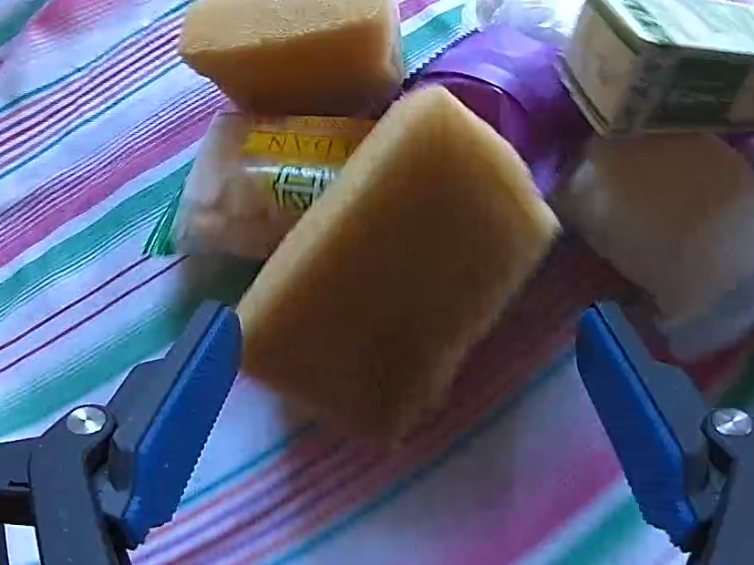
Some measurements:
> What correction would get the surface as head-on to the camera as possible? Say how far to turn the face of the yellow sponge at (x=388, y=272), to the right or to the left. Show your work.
Normal (right, down, forward): (-0.04, 0.41, -0.91)
Result: turn it right by 1 deg
